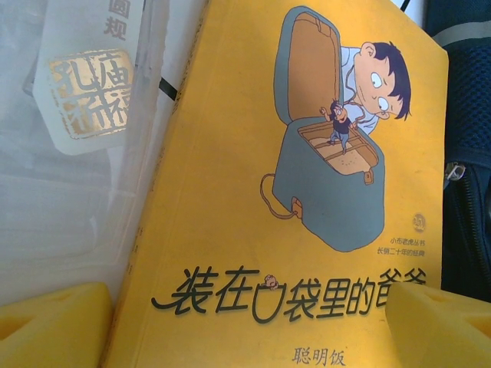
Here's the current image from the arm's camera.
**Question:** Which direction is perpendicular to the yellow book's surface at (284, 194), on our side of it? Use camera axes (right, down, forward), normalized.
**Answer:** [0.48, -0.06, -0.87]

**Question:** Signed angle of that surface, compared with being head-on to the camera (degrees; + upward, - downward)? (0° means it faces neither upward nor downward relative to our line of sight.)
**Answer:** 2

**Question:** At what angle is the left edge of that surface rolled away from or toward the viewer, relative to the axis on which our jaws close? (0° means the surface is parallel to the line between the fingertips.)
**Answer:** 29 degrees toward

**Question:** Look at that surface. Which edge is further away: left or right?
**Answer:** right

